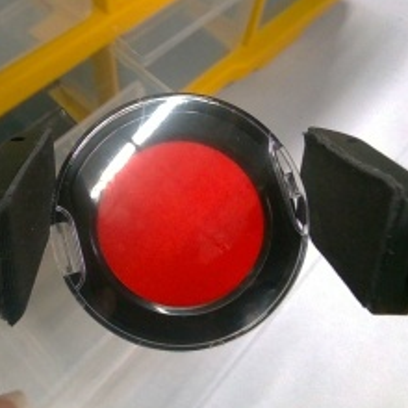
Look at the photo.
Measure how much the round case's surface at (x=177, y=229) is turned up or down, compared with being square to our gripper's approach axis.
Up by 27 degrees
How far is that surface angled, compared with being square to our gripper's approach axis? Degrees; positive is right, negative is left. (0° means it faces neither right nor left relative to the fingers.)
1
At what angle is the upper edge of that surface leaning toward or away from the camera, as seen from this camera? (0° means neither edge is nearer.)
Away by 5 degrees
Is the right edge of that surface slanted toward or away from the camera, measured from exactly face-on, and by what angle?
Away by 4 degrees
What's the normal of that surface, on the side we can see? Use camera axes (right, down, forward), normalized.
x=0.14, y=-0.14, z=-0.98
